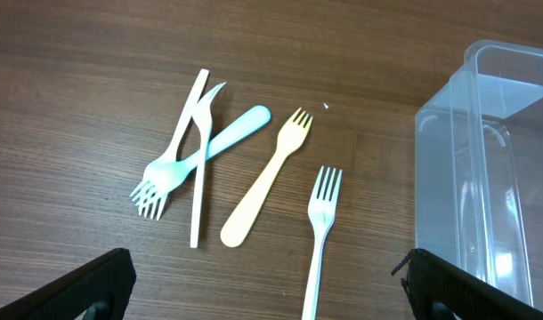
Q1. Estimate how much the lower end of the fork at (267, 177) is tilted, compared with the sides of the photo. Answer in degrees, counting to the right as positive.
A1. -31

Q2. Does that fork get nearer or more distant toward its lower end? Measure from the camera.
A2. Nearer

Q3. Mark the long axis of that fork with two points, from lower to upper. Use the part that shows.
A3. (226, 245) and (306, 111)

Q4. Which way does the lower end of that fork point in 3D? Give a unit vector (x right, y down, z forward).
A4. (-0.49, 0.81, -0.31)

